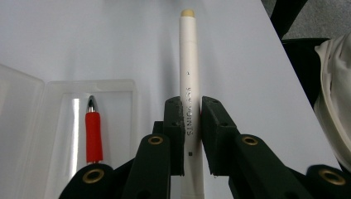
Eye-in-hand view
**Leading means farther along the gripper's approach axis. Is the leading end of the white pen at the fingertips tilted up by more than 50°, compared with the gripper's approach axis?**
Yes.

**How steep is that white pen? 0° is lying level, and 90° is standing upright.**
7°.

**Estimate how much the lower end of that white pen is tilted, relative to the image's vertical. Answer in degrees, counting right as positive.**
2

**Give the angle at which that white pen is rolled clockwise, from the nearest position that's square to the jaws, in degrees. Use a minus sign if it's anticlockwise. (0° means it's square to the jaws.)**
-1

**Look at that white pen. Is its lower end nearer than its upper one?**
Yes.

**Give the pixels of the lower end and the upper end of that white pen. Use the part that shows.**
(194, 198) and (186, 9)

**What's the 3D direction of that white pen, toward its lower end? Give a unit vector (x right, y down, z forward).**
x=0.02, y=0.97, z=-0.22

